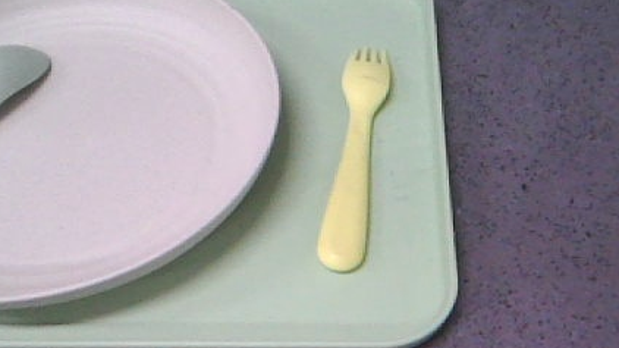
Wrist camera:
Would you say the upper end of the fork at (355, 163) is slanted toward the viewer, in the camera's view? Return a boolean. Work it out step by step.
Ends: upper (370, 48); lower (340, 271)
Axis, lower to upper (right, down, forward): [0.14, -0.73, 0.67]
Result: False
